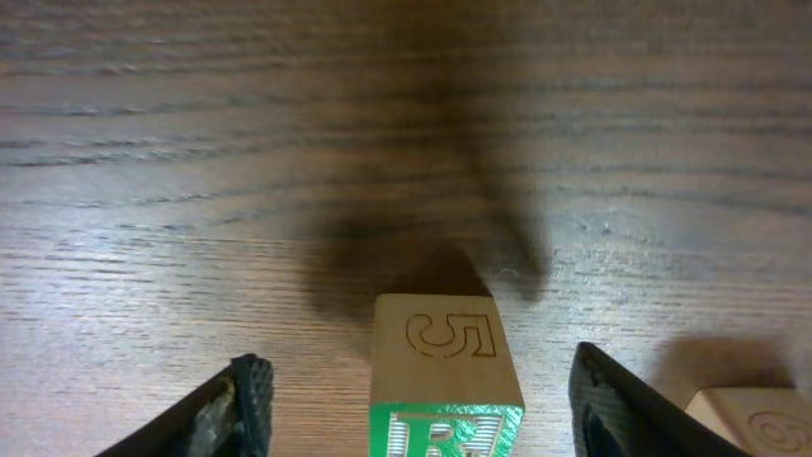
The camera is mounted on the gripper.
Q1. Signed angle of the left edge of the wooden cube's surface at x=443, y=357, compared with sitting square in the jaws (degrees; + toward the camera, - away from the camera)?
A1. 2

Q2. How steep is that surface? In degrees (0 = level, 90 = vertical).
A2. 87°

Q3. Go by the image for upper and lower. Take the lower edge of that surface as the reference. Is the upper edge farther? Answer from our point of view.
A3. Yes

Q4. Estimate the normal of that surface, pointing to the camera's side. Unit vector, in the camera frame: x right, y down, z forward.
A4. x=0.05, y=-0.82, z=-0.57

